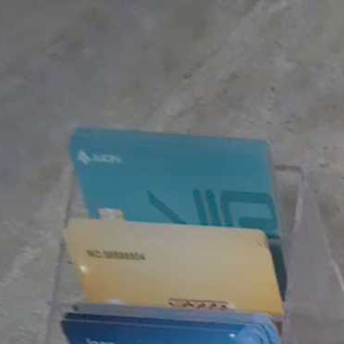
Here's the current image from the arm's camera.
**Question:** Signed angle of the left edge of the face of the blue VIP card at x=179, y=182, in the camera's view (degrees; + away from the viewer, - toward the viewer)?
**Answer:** 33

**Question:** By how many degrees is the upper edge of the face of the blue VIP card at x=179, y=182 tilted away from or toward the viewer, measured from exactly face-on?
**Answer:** Toward the viewer by 3°.

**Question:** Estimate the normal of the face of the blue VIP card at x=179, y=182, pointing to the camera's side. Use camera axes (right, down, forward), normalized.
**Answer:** (-0.55, 0.03, -0.83)

